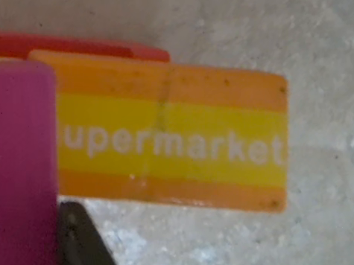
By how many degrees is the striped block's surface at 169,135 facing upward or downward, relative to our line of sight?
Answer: 14° down
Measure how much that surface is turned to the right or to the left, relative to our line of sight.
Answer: 22° right
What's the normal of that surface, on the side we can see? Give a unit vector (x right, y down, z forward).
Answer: x=0.37, y=0.22, z=-0.90
